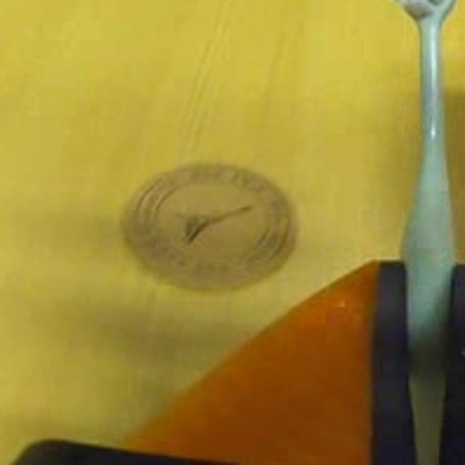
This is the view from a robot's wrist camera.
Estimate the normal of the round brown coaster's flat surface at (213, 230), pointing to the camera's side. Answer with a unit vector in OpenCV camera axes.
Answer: x=-0.03, y=-0.54, z=-0.84
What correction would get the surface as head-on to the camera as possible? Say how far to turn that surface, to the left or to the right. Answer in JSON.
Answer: {"turn": "right", "degrees": 3}
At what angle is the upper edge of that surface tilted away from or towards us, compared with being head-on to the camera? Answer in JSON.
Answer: {"direction": "away", "degrees": 33}
